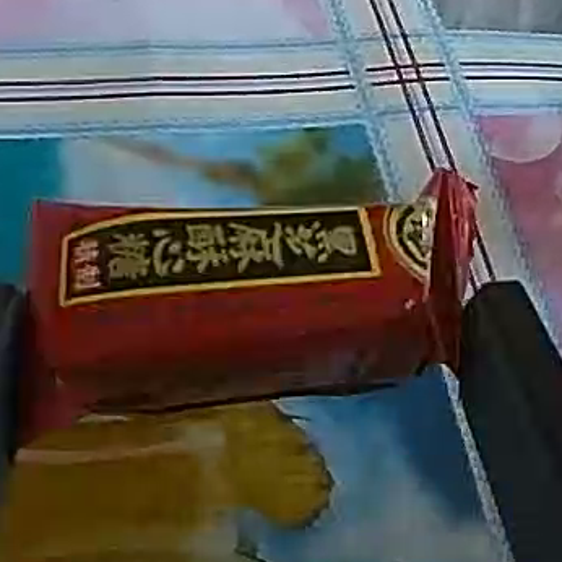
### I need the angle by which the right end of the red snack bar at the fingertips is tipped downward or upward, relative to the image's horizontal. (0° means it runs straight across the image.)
up by 4°

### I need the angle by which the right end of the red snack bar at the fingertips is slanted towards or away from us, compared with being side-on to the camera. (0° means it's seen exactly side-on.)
away by 7°

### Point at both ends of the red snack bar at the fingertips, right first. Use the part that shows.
(485, 288) and (15, 321)

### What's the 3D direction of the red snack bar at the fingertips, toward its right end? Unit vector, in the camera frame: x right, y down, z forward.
(0.99, -0.07, 0.15)

